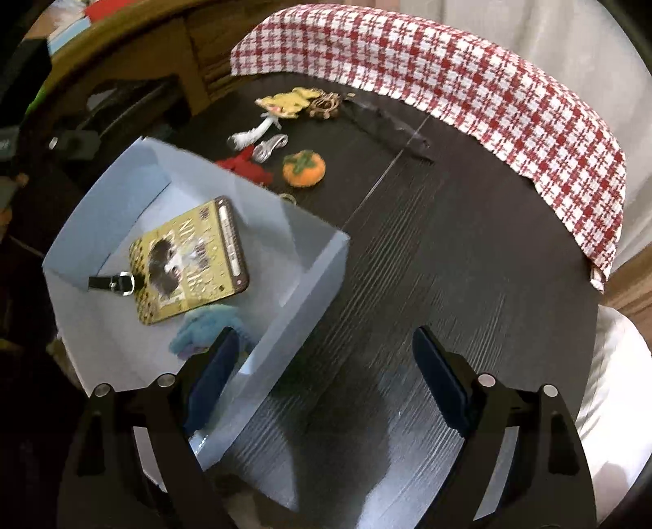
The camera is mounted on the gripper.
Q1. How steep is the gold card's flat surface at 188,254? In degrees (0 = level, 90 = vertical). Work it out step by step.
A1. Normal (right, down, forward): x=-0.03, y=-0.18, z=-0.98
Up: x=-0.02, y=-0.42, z=-0.91
Result: 14°

